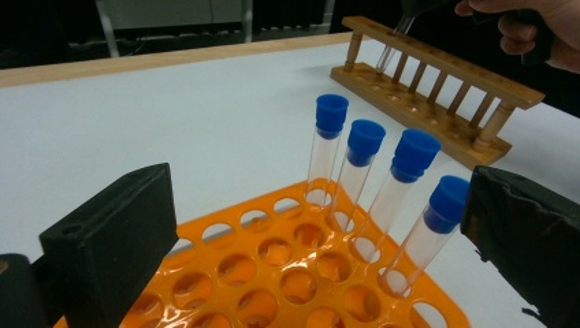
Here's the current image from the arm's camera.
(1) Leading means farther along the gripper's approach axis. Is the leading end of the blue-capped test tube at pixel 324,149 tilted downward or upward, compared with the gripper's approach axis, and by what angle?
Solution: 65° downward.
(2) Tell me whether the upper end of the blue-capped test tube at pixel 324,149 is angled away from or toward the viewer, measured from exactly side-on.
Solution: Toward the viewer.
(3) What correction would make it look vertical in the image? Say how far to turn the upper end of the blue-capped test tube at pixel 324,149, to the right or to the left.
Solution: Turn it 13° to the left.
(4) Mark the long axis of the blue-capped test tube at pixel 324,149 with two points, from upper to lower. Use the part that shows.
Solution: 337,94 and 312,203
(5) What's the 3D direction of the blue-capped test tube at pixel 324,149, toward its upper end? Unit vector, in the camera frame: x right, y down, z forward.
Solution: [0.10, -0.74, -0.67]
